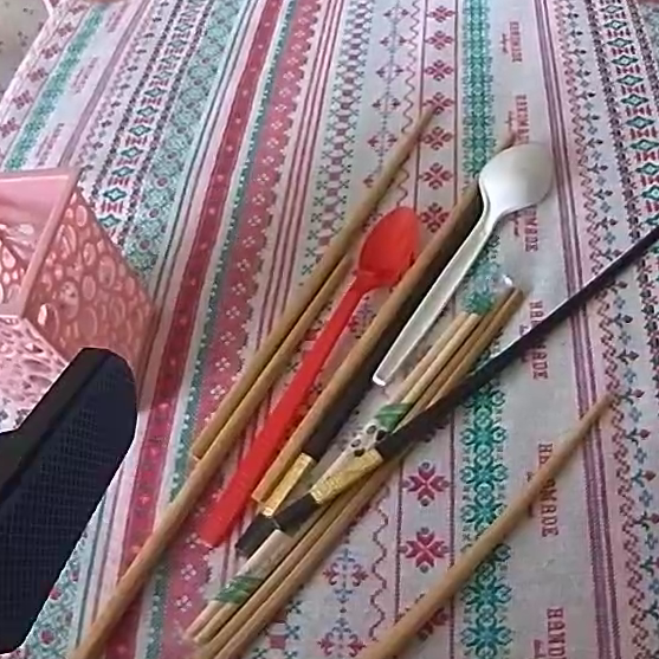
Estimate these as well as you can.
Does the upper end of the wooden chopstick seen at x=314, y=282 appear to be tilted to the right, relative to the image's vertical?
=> yes
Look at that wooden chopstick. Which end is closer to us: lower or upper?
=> lower
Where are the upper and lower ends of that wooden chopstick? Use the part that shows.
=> x=435, y=104 and x=195, y=461
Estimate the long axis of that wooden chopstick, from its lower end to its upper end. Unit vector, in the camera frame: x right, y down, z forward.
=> x=0.50, y=-0.79, z=0.35
